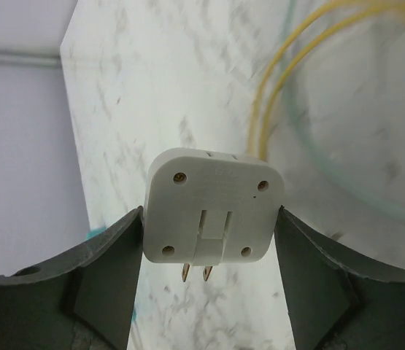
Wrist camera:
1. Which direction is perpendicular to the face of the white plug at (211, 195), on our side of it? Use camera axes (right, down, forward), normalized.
(0.18, 0.34, -0.92)
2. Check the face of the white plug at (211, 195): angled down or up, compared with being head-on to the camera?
Down.
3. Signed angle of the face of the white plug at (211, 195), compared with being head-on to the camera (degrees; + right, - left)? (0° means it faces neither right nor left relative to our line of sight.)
13
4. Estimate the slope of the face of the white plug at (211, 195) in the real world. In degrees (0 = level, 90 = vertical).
65 degrees.
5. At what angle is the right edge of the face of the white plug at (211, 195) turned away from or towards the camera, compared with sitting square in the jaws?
Away from the camera by 12 degrees.
